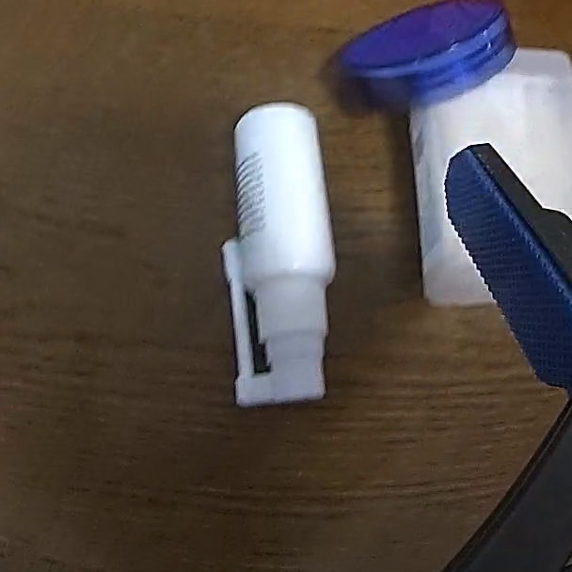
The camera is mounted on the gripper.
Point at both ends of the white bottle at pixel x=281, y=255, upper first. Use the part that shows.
x=281, y=102 and x=277, y=406
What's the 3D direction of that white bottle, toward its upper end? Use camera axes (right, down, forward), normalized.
x=0.00, y=-0.99, z=0.16
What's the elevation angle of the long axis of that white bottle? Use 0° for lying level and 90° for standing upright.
8 degrees
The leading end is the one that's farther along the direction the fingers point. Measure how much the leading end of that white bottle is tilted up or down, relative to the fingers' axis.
up by 35 degrees
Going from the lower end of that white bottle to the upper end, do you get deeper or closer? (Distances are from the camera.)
deeper
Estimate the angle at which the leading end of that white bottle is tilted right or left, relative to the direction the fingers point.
right by 4 degrees
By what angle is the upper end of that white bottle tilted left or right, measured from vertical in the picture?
right by 1 degree
